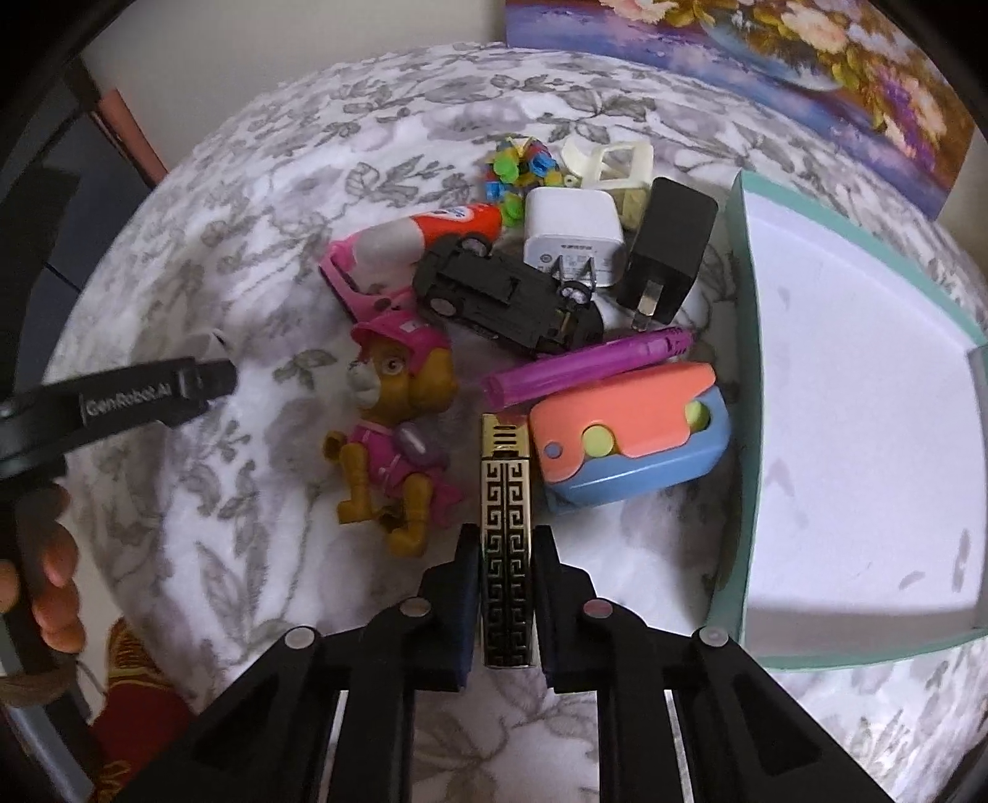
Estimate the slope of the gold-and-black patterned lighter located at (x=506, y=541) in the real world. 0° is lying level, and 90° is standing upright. 1°
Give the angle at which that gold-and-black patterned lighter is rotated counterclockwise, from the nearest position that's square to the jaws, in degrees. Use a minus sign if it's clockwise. 1
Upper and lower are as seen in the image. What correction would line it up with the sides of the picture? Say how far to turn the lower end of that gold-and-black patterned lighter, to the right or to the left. turn it 1° left
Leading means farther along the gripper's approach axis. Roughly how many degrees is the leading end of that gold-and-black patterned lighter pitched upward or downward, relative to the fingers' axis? 58° up
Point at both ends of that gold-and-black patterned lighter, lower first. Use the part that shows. (x=507, y=667) and (x=505, y=414)
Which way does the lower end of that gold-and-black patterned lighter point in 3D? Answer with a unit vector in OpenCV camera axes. [0.00, 0.92, -0.38]
